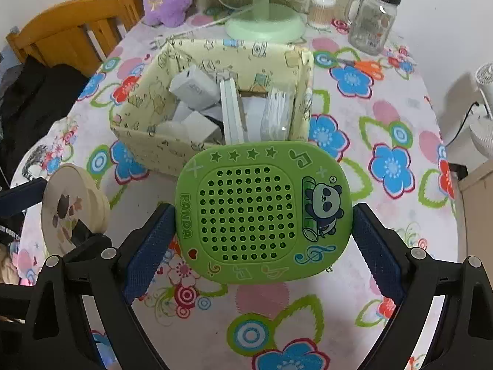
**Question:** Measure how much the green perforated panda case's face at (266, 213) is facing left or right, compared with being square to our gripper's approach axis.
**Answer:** Left by 2 degrees

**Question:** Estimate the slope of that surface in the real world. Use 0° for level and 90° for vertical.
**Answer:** 14 degrees

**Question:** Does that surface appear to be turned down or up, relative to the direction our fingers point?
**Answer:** Up

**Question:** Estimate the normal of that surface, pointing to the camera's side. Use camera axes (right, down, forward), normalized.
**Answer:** x=-0.10, y=-0.10, z=-0.99

